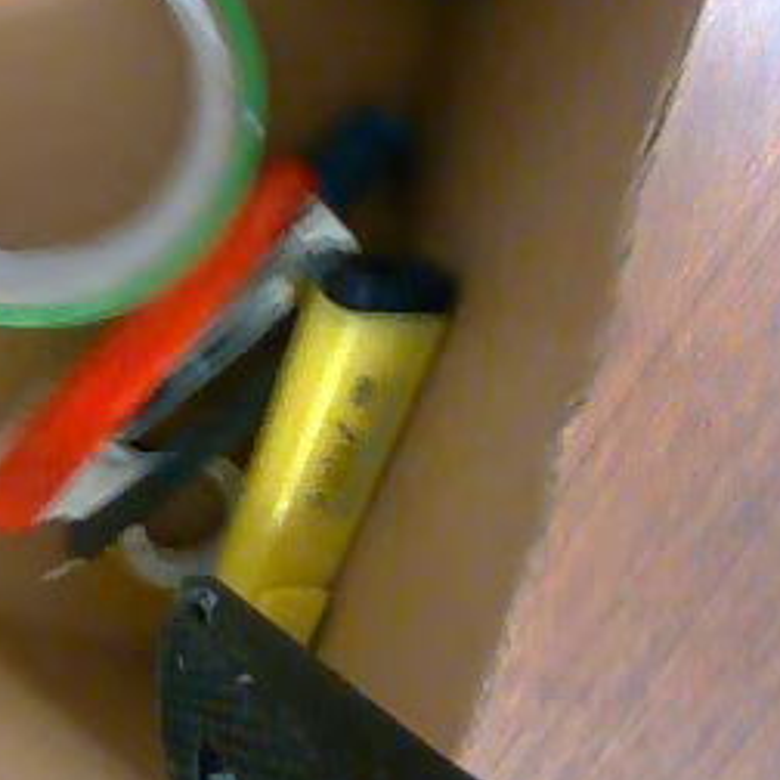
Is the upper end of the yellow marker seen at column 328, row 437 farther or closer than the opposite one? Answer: Closer.
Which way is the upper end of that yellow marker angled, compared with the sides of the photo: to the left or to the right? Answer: To the right.
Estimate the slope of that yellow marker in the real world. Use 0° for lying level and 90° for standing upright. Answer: 5 deg.
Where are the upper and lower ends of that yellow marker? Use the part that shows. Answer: column 401, row 255 and column 254, row 618
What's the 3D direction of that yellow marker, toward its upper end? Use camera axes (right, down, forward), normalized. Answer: x=0.36, y=-0.90, z=-0.27
